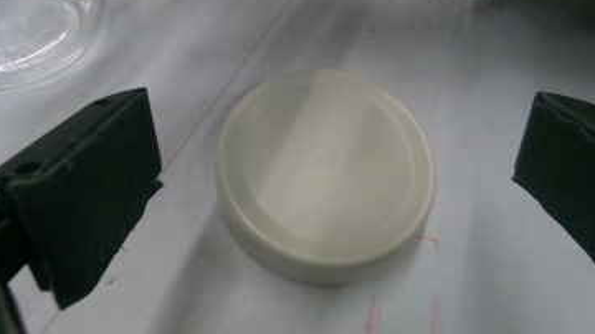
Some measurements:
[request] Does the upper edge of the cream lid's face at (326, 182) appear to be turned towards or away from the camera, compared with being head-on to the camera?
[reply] Away
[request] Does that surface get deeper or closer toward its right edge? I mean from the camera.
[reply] Deeper
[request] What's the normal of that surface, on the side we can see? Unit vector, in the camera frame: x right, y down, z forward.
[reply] (0.09, -0.44, -0.89)
